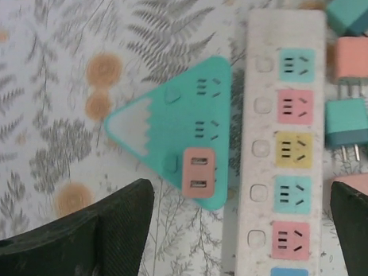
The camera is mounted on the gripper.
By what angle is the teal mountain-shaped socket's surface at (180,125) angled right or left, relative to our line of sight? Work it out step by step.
Normal (right, down, forward): (-0.02, -0.15, -0.99)
Result: left by 2 degrees
